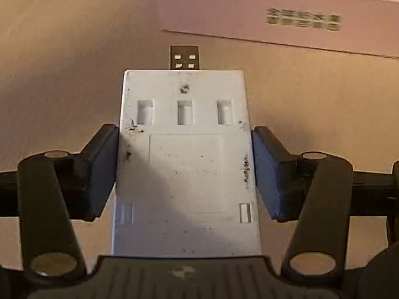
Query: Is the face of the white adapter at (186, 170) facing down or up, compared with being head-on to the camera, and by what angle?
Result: 23° up
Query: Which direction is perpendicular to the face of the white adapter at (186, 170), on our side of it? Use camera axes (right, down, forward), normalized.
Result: (0.01, -0.44, -0.90)
